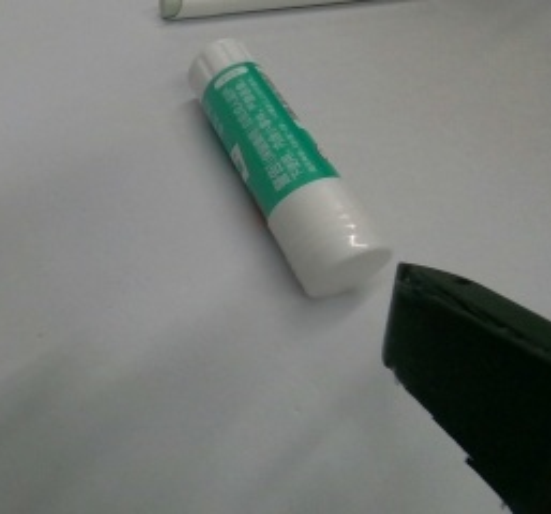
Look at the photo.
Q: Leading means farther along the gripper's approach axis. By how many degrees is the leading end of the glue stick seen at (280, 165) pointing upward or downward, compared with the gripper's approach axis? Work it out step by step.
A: Ends: upper (209, 44); lower (351, 287)
Axis, lower to upper (right, down, forward): [-0.41, -0.84, 0.36]
Fingers: [-0.29, -0.30, 0.91]
Result: upward by 43 deg
